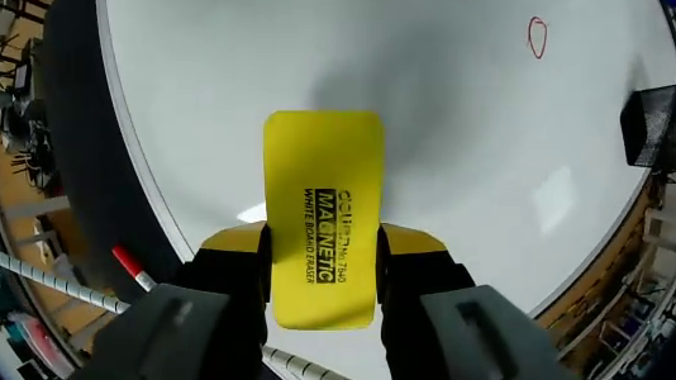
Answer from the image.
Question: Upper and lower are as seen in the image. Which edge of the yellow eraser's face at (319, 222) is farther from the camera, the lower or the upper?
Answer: Lower.

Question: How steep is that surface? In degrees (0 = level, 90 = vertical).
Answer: 3°.

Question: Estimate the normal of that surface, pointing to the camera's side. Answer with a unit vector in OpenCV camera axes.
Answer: [0.03, 0.19, -0.98]

